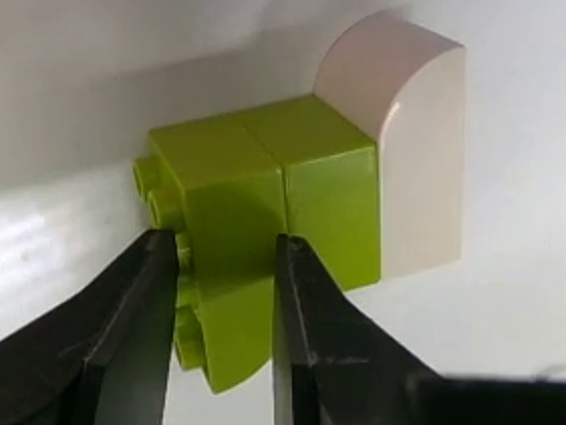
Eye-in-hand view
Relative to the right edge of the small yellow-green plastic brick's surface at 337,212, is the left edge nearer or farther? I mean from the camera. Nearer.
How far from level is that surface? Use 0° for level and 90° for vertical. 2 degrees.
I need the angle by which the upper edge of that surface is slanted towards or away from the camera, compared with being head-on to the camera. Towards the camera by 26 degrees.
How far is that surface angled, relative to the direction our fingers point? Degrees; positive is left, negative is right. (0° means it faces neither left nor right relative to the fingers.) -23
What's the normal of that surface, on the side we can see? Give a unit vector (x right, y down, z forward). [0.37, 0.40, -0.84]
